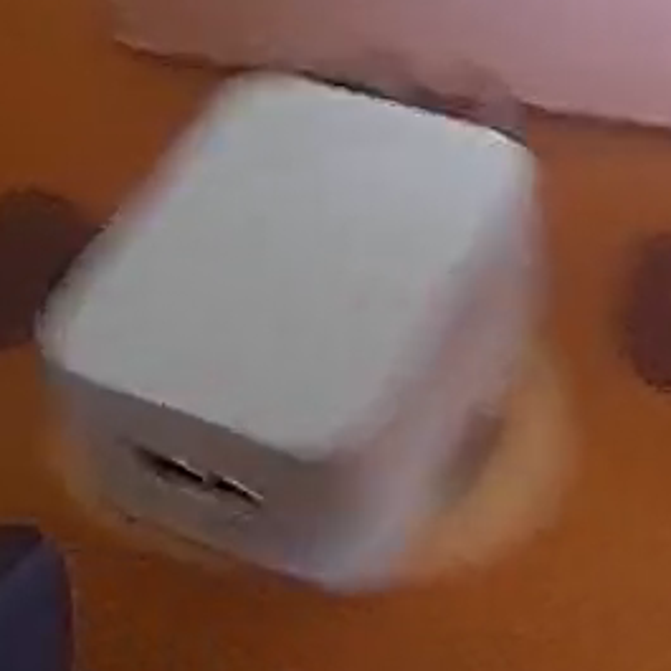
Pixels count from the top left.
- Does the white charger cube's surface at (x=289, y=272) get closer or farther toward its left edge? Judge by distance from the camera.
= Farther
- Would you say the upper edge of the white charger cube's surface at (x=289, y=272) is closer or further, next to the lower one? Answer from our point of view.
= Further
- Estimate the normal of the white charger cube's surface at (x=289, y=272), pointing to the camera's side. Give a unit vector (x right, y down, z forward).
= x=-0.11, y=-0.66, z=-0.74
